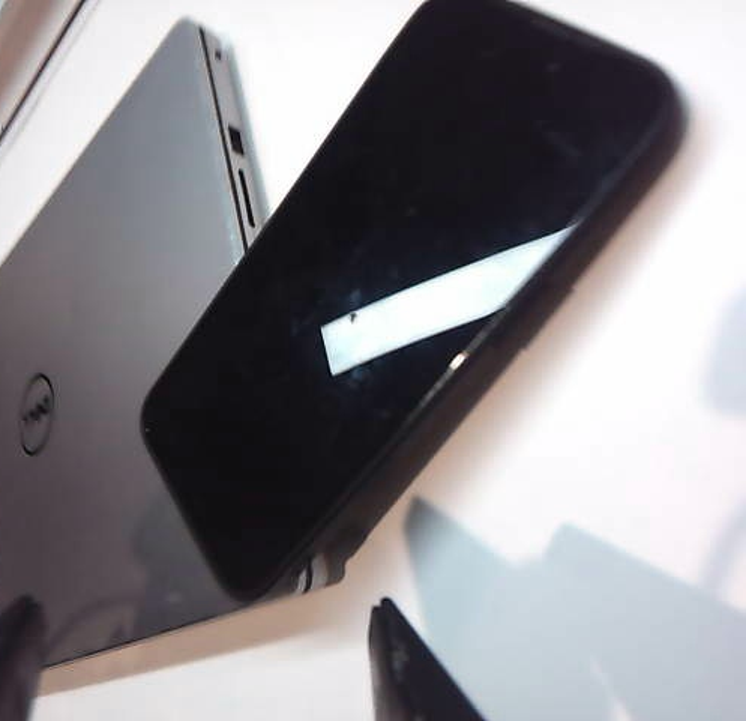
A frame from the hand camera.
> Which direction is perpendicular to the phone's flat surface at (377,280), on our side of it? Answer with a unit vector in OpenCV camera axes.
(-0.56, -0.21, -0.81)
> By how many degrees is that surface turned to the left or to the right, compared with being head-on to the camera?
to the left by 35 degrees
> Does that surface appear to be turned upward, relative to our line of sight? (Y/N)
Y
